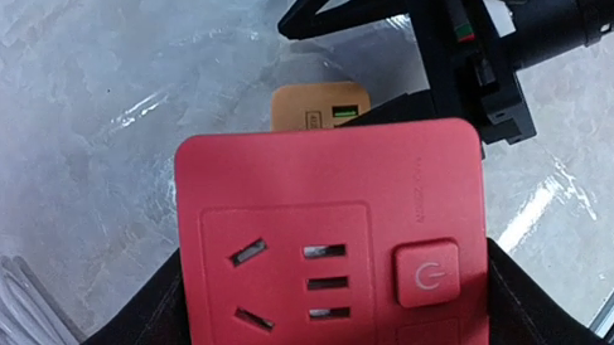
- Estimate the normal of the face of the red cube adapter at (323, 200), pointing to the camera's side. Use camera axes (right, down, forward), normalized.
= (0.00, 0.09, -1.00)
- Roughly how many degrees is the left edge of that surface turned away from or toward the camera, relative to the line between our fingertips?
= 4° toward
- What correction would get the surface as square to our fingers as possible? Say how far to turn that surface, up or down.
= turn it 37° down
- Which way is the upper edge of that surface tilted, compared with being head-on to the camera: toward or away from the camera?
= toward
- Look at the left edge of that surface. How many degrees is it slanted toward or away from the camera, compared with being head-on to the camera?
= 2° toward
